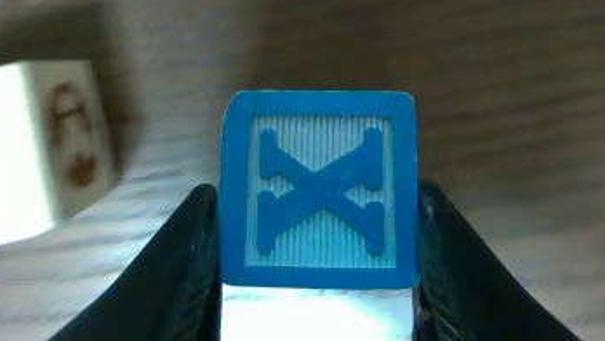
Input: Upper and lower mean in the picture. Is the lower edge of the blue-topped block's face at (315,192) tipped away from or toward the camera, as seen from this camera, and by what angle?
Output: 3° toward
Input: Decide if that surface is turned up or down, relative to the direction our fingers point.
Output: Up
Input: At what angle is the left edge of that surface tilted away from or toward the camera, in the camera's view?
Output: 1° away
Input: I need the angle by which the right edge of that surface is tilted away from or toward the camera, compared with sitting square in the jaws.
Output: 1° toward
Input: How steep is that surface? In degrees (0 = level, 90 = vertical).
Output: 16°
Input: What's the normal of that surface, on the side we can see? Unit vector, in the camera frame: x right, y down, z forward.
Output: [-0.03, -0.09, -1.00]
